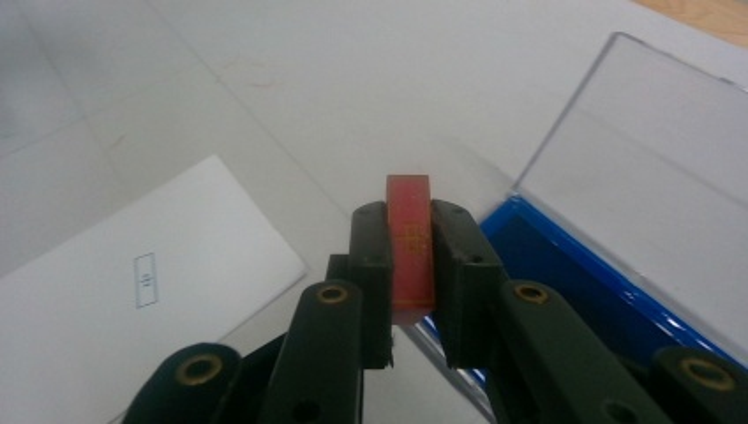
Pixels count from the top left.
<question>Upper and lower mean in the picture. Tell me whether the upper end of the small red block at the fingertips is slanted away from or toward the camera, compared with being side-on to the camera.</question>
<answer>Away</answer>
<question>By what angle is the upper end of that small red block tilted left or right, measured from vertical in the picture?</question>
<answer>Left by 4°</answer>
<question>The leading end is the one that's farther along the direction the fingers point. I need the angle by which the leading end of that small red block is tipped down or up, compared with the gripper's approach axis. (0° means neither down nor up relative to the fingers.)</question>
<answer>Up by 46°</answer>
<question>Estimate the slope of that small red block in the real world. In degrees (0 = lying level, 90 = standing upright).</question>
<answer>6°</answer>
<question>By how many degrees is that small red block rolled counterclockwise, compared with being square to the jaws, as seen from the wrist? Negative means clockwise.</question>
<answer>1</answer>
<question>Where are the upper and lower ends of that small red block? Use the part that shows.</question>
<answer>x=406, y=175 and x=416, y=324</answer>
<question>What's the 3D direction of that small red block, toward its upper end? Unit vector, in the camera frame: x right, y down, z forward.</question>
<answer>[-0.02, -0.90, 0.44]</answer>
